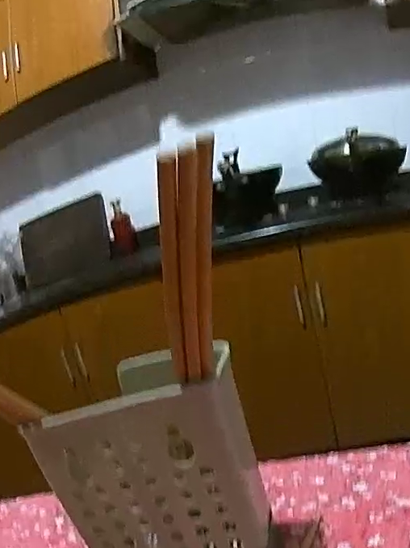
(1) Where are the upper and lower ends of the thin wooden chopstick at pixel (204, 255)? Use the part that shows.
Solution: (207, 132) and (208, 379)
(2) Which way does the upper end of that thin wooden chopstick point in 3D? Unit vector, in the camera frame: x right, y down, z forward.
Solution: [-0.03, -0.86, -0.52]
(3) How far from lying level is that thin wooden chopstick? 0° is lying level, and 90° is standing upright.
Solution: 63 deg
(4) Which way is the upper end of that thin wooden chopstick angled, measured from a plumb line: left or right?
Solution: right
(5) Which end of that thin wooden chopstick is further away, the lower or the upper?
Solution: lower
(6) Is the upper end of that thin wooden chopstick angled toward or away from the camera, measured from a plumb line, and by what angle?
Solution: 25 deg toward
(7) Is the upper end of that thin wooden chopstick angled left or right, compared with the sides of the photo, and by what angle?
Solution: 0 deg
